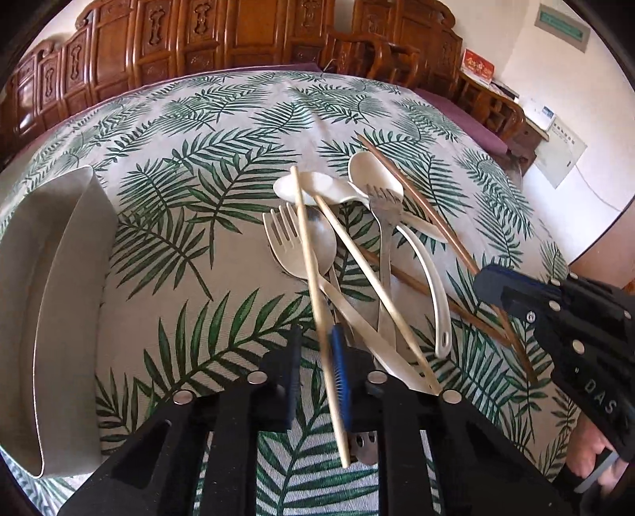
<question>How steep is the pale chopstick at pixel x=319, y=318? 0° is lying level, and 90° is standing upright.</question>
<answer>7°.</answer>
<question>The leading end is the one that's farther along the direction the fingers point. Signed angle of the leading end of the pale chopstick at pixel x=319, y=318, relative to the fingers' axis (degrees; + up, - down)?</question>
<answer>53</answer>
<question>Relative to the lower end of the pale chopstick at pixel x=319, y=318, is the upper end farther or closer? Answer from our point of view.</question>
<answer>Farther.</answer>
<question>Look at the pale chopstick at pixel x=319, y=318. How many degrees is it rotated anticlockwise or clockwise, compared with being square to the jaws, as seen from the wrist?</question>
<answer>Anticlockwise by 12°.</answer>
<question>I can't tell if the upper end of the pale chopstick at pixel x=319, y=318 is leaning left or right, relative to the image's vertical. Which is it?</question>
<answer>Left.</answer>
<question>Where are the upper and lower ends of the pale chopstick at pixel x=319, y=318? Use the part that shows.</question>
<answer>x=294, y=165 and x=345, y=468</answer>
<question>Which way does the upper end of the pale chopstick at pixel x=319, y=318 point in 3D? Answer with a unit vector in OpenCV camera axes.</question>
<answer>[-0.16, -0.90, 0.41]</answer>
